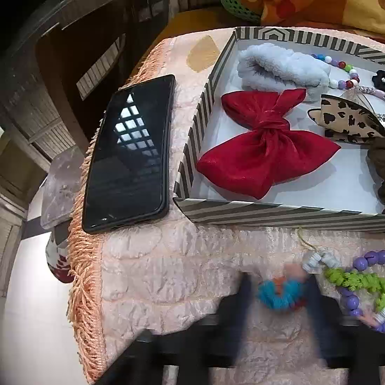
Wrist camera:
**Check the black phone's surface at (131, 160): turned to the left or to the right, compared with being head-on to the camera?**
to the left

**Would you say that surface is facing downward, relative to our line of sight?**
no

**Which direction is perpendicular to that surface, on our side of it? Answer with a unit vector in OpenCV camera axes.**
[-0.24, -0.43, -0.87]

